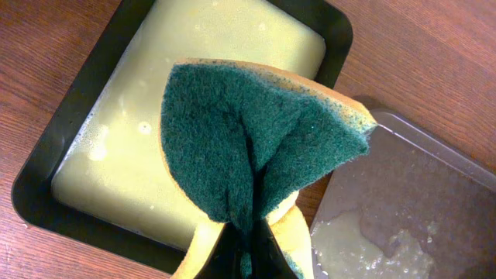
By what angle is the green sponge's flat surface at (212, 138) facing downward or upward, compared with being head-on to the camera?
2 deg up.
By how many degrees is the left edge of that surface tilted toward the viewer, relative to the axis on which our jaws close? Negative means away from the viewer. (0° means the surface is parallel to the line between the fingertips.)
-2
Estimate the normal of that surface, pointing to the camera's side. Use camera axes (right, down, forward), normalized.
x=-0.04, y=-0.03, z=-1.00
